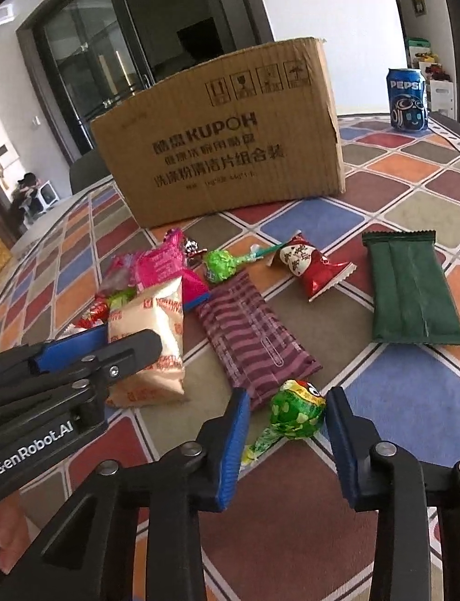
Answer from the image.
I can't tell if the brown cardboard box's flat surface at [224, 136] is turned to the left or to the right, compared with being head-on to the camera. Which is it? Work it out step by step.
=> Normal (right, down, forward): (-0.22, 0.78, -0.59)
Result: Left
